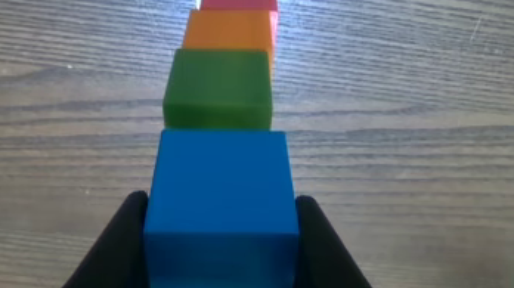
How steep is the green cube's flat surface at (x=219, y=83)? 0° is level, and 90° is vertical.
81 degrees
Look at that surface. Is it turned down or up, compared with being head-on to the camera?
up
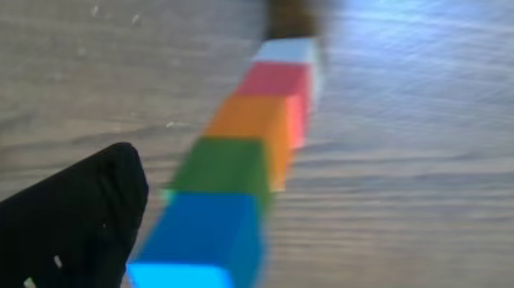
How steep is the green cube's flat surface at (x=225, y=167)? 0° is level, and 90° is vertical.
88 degrees
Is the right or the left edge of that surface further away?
left
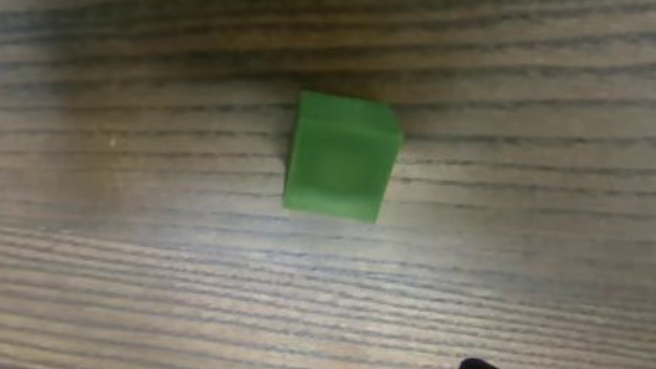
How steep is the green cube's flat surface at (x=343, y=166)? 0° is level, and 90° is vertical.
5 degrees
